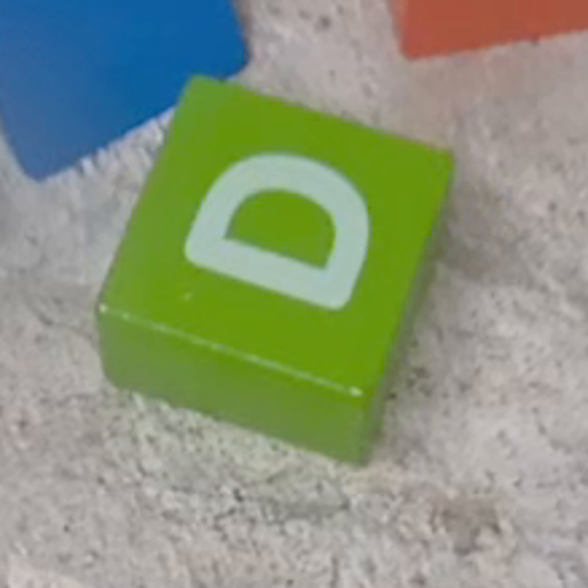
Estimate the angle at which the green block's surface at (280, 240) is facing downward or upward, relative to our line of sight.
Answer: 31° up
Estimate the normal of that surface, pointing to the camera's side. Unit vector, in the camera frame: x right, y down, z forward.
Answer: (0.01, -0.49, -0.87)
